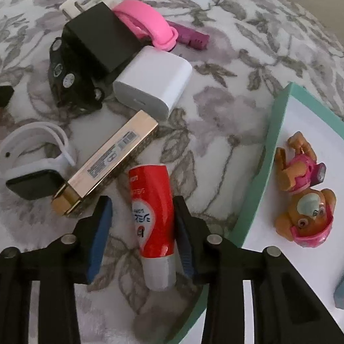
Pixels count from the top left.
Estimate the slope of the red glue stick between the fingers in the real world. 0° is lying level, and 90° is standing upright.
8°.
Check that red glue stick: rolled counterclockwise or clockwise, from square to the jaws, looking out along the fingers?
CCW.
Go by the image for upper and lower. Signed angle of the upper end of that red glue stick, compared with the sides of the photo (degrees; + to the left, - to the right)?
7
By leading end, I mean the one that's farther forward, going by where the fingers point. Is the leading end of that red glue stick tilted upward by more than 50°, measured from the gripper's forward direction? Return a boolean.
True
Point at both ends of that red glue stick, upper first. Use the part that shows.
(146, 164) and (162, 290)
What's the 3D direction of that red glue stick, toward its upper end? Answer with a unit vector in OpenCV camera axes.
(-0.14, -0.99, 0.04)
